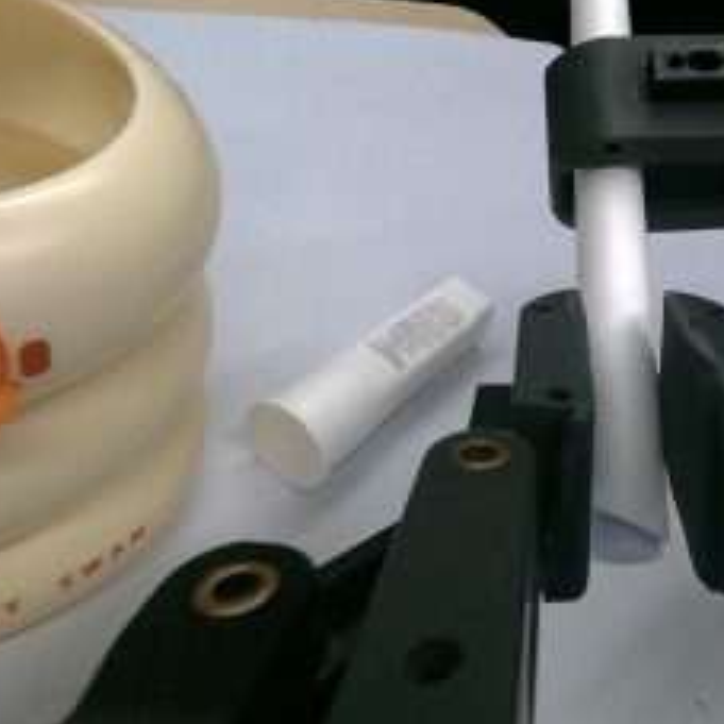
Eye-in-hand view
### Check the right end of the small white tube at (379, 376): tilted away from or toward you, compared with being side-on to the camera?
Away from me

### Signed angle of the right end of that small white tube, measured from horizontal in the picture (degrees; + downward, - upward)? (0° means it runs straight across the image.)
-38

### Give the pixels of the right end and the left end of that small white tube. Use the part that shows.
(484, 295) and (265, 464)

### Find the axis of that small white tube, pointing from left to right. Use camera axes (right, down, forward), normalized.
(0.62, -0.46, 0.64)

